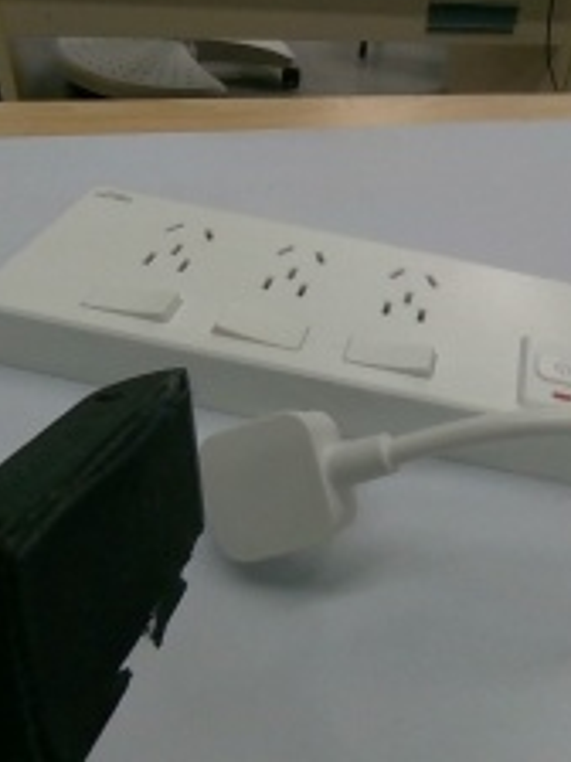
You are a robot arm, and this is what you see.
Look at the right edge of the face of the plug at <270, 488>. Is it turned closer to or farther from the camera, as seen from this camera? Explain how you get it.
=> Normal (right, down, forward): [-0.44, 0.04, -0.90]
Result: closer to the camera
